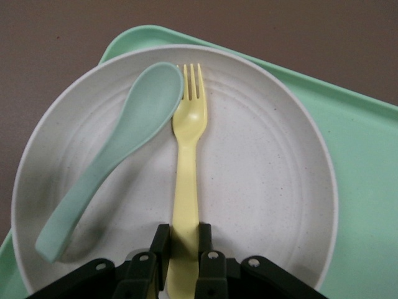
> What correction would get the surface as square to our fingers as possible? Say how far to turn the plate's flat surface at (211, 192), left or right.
Turn it right by 2°.
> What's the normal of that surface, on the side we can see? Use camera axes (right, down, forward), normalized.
[-0.04, -0.17, -0.98]
